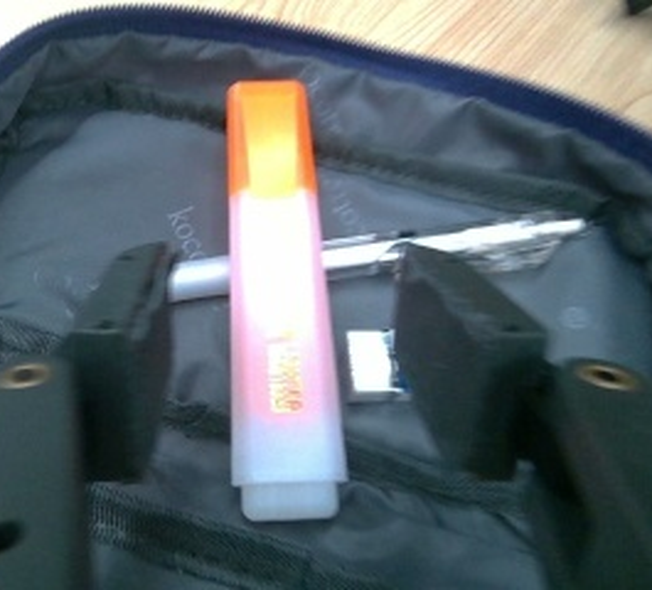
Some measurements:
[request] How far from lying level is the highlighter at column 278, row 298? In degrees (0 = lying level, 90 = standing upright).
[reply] 1 degree.
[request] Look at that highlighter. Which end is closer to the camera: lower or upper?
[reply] The lower end.
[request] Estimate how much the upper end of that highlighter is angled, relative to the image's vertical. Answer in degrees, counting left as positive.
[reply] 3
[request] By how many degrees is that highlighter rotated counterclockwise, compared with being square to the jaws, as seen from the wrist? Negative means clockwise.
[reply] 2
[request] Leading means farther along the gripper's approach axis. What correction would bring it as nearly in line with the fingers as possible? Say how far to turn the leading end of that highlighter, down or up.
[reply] Turn it 46 degrees down.
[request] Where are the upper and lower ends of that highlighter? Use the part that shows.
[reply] column 267, row 79 and column 289, row 518
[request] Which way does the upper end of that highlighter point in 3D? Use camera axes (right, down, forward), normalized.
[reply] (-0.08, -0.90, 0.42)
